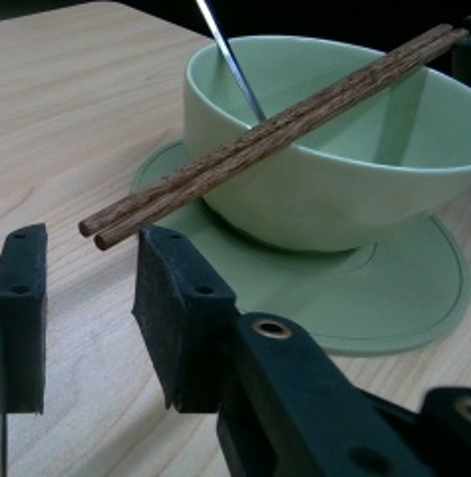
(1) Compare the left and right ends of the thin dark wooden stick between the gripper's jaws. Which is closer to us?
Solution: left
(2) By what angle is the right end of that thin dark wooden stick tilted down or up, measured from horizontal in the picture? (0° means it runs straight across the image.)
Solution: 30 deg up
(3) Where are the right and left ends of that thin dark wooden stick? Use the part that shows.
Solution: <463, 26> and <86, 242>
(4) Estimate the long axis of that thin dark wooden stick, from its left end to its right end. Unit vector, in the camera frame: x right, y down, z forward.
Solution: x=0.56, y=-0.43, z=0.71
